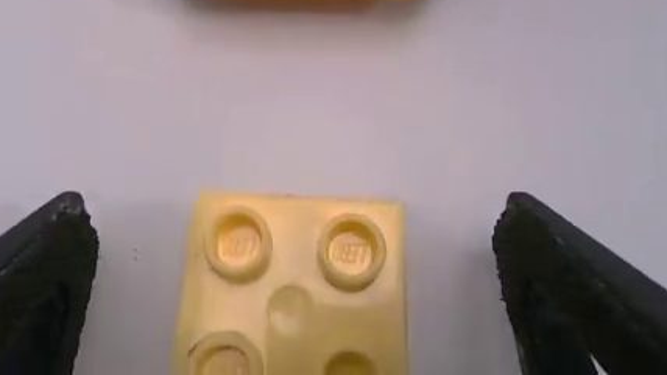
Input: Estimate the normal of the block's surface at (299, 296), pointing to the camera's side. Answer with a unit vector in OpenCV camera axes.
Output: [0.06, -0.29, -0.96]
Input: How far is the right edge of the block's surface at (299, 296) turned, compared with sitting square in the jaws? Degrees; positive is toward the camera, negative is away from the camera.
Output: 0
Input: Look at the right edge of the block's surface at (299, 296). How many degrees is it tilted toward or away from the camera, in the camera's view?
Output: 0°.
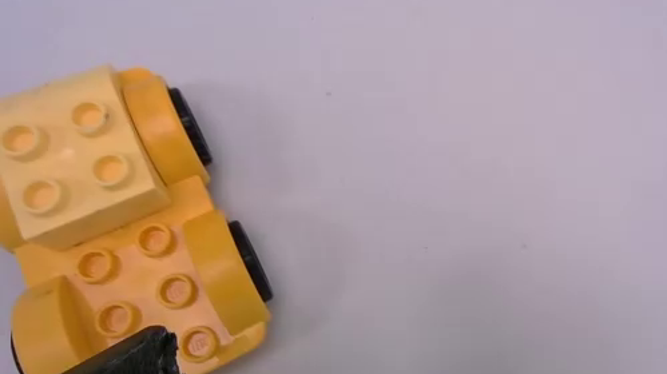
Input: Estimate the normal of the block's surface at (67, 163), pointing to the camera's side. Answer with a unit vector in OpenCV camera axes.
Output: [0.05, -0.26, -0.96]
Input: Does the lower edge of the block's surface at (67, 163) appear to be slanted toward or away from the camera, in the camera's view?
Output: Toward.
